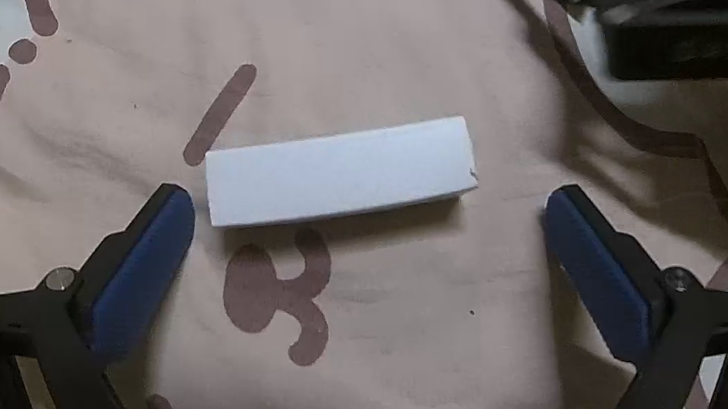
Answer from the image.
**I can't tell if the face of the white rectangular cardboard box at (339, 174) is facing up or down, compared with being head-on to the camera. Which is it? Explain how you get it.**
Normal (right, down, forward): (0.04, -0.10, -0.99)
Result: up

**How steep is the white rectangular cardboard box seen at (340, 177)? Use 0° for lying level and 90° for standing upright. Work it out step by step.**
Ends: right (474, 154); left (206, 193)
Axis, left to right (right, down, forward): (0.99, -0.16, 0.05)
Up: (0.13, -0.26, -0.96)
Result: 7 degrees

